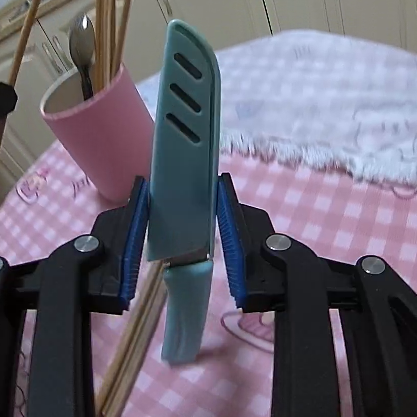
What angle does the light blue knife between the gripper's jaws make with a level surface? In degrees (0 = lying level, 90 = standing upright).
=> 53°
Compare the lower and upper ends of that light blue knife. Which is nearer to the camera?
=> The upper end
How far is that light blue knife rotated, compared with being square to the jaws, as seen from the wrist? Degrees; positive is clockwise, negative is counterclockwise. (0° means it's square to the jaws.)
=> 0
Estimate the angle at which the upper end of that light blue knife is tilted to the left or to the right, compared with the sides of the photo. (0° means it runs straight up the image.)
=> 0°
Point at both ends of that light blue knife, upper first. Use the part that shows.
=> 186,19 and 186,364
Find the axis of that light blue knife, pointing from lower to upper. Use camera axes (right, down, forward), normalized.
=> x=0.02, y=-0.91, z=-0.41
